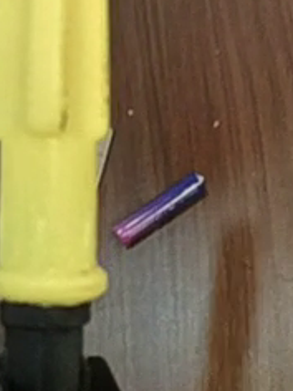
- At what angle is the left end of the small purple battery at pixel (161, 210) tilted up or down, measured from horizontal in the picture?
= 35° down
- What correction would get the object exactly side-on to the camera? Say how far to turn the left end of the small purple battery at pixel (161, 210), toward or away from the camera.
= turn it 3° away from the camera
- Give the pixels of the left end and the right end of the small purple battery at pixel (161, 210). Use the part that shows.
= (118, 240) and (204, 179)
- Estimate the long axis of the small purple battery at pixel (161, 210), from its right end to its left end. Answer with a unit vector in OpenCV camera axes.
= (-0.82, 0.57, -0.04)
